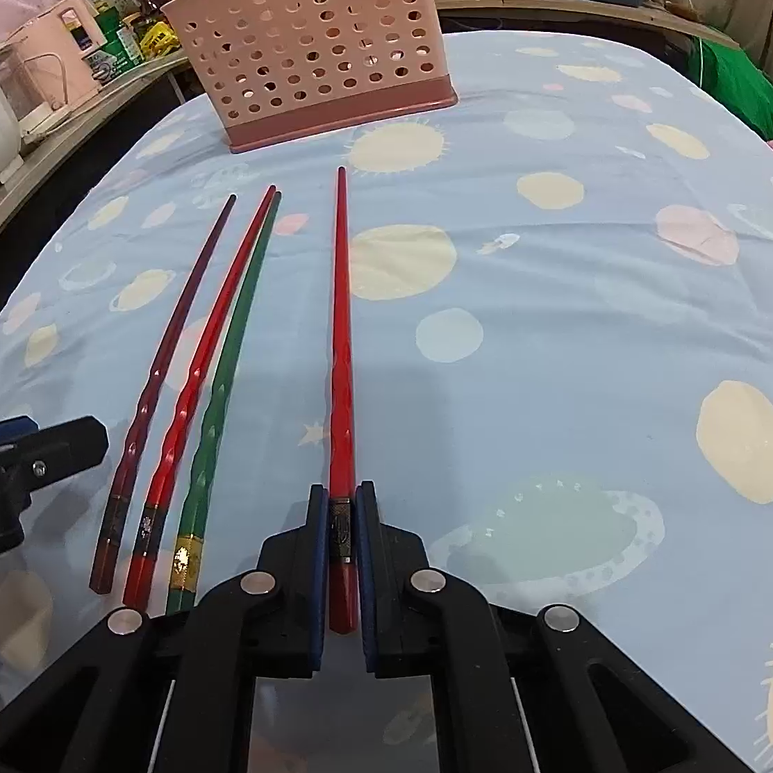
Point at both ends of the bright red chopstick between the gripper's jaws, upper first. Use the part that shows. <341, 167> and <343, 633>
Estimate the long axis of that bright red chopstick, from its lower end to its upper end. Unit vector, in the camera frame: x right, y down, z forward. x=-0.06, y=-0.80, z=0.60
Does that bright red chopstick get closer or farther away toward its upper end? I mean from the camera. farther away
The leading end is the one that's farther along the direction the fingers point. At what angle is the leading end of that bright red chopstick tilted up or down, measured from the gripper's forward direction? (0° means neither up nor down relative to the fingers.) 39° up
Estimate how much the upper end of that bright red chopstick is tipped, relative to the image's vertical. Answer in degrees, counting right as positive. 0
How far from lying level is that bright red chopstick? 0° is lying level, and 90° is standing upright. 4°
